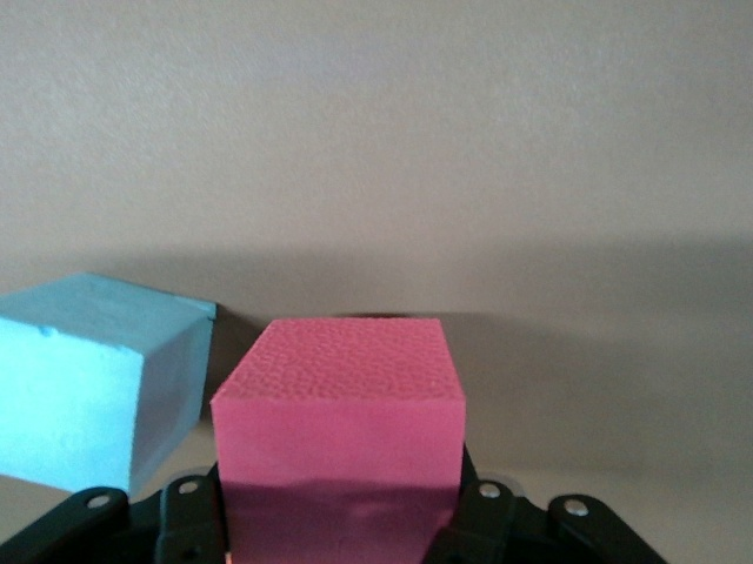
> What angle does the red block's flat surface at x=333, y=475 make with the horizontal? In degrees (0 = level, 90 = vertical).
5 degrees
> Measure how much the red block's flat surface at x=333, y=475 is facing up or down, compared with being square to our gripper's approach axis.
down by 9 degrees
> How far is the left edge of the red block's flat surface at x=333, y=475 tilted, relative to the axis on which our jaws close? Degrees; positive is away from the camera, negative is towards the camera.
0
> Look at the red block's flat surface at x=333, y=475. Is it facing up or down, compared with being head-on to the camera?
down
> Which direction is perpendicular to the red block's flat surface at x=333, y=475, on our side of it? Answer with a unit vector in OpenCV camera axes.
x=0.00, y=0.24, z=-0.97
